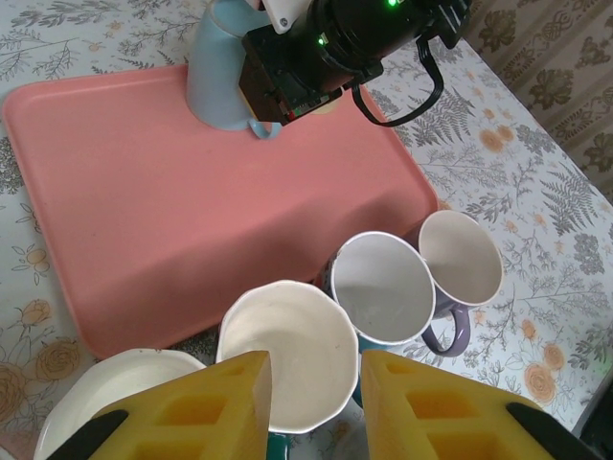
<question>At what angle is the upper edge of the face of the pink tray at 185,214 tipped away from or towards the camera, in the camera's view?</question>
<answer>away from the camera by 27°</answer>
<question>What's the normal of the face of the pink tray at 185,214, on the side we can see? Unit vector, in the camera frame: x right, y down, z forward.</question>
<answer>x=0.32, y=-0.42, z=-0.85</answer>
